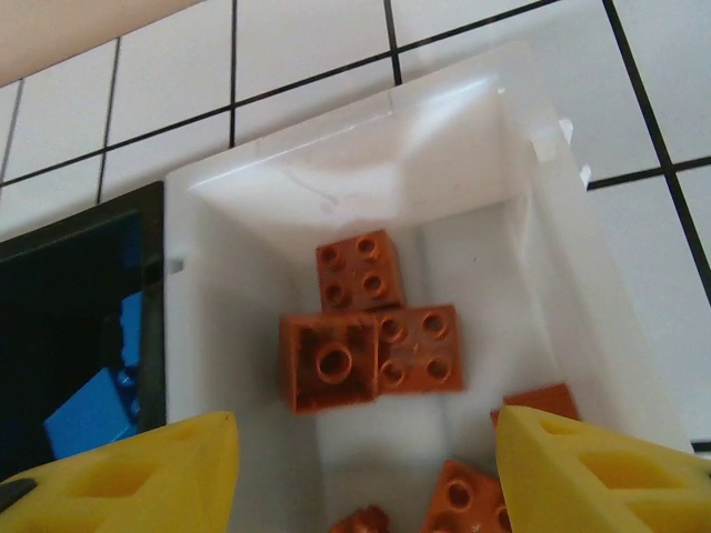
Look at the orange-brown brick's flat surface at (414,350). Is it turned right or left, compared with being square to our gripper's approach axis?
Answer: left
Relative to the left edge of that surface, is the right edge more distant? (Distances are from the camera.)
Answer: no
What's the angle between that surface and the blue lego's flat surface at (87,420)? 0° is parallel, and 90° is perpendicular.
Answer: 6°
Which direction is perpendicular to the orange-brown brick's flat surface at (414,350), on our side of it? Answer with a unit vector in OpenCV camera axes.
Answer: x=-0.27, y=-0.20, z=-0.94
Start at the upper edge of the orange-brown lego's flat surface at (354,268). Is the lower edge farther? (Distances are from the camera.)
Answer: no
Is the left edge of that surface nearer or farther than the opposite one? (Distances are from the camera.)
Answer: farther
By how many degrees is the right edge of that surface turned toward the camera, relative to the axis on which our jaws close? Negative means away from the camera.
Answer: 13
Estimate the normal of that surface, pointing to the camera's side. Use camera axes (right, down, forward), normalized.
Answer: x=-0.24, y=-0.23, z=-0.94
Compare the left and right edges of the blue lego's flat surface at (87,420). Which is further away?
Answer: left
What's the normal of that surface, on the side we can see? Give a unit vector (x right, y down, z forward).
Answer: x=-0.29, y=-0.30, z=-0.91
